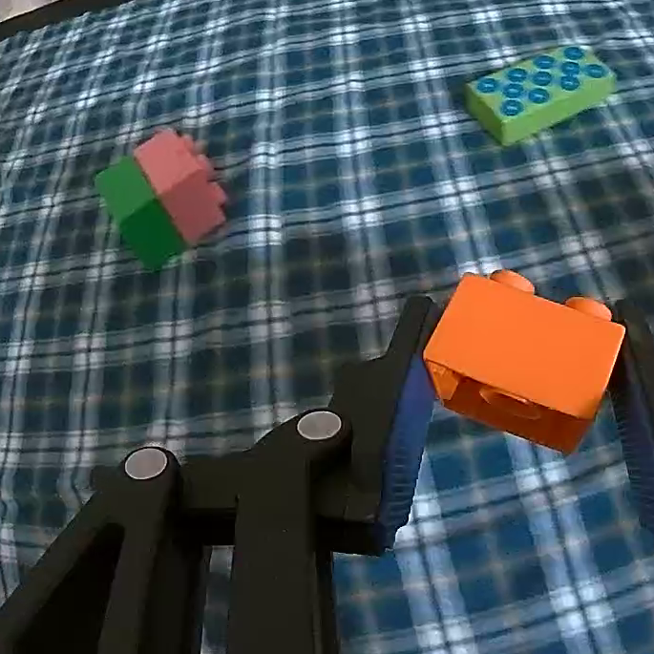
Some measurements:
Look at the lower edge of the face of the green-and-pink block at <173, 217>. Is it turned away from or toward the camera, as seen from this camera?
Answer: away from the camera
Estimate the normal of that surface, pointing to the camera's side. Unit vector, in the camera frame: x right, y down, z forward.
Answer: x=0.58, y=0.62, z=-0.53
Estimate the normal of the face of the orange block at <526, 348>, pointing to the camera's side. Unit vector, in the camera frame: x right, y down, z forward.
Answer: x=-0.18, y=-0.38, z=-0.91
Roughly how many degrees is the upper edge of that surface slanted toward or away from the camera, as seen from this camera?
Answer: 20° away from the camera
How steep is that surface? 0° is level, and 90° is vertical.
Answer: 6°
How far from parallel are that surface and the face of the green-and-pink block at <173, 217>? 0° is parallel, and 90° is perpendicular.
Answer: 82°
